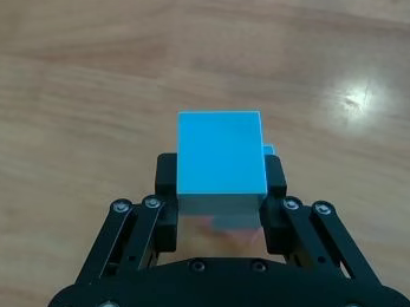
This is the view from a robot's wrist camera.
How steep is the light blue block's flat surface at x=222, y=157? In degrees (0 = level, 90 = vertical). 5 degrees
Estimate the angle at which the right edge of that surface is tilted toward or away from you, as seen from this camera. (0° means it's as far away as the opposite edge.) 2 degrees away
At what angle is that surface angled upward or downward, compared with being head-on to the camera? 24 degrees up
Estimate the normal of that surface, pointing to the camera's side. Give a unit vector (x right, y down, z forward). x=0.00, y=-0.41, z=-0.91
